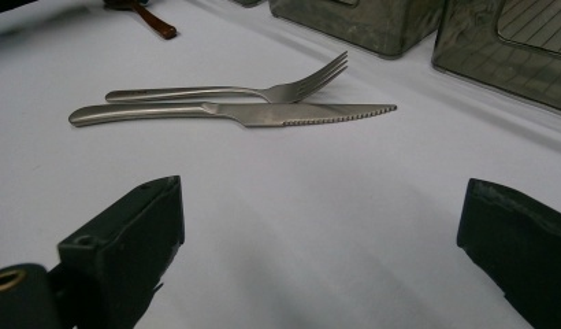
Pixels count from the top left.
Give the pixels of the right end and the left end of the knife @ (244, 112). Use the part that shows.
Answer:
(395, 116) and (67, 109)
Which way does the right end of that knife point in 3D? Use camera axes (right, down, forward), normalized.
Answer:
(0.98, 0.05, -0.21)
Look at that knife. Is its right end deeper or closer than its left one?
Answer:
closer
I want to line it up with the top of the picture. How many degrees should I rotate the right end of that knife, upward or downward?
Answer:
turn it upward by 1°
